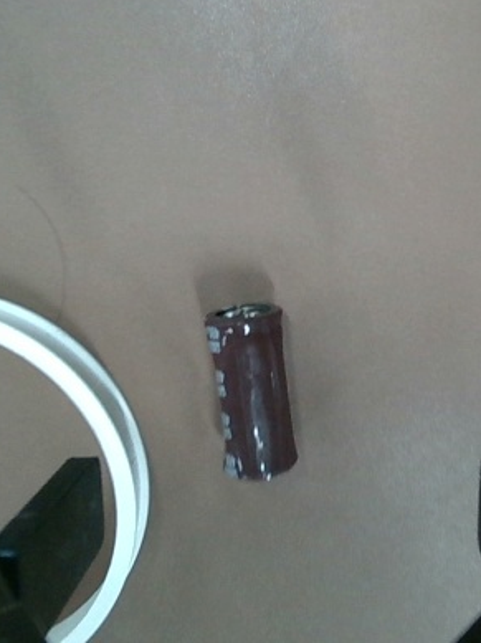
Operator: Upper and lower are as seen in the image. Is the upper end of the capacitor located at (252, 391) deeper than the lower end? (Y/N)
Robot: N
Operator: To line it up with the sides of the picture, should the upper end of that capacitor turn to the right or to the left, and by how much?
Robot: Turn it to the right by 8 deg.
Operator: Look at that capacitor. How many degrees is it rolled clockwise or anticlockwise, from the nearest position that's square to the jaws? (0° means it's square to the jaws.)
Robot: Anticlockwise by 5 deg.
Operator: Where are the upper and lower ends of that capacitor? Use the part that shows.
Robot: (241, 305) and (264, 481)
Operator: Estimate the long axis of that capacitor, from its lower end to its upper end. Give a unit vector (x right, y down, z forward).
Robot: (-0.13, -0.97, -0.21)
